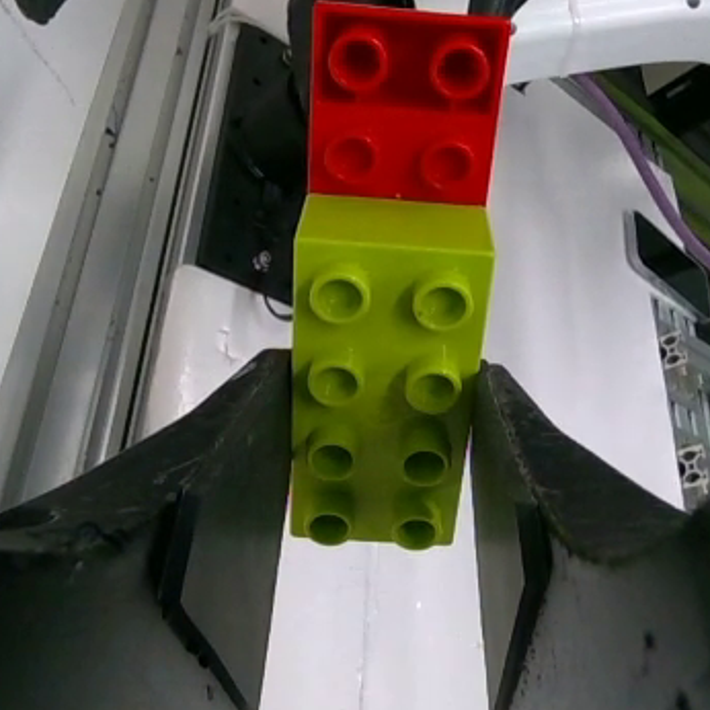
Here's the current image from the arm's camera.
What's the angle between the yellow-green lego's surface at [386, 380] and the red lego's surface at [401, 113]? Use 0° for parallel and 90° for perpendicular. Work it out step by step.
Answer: Normal (right, down, forward): (-0.08, 0.44, -0.89)
Other normal: (-0.10, 0.46, -0.88)
Result: 2 degrees
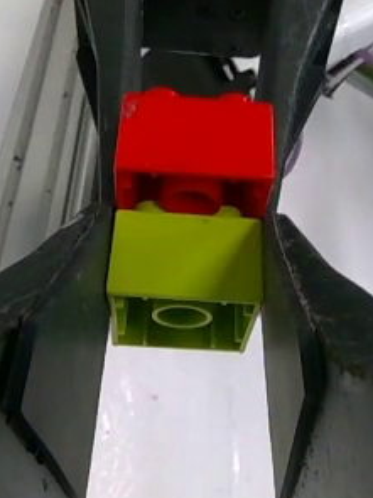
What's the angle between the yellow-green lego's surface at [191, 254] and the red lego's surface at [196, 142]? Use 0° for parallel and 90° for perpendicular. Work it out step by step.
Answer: Normal (right, down, forward): (0.04, -0.16, -0.99)
Other normal: (0.04, -0.41, -0.91)
Result: 15 degrees
